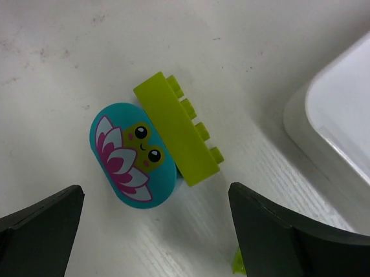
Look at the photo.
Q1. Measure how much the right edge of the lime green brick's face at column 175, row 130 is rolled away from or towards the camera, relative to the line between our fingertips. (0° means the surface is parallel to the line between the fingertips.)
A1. 10° towards

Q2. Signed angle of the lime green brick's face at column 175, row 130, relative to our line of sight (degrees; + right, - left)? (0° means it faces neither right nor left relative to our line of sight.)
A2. -8

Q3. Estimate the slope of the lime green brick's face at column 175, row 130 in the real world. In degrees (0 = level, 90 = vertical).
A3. 1°

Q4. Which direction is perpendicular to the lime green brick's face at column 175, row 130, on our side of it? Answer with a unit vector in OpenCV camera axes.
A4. x=-0.10, y=-0.08, z=-0.99

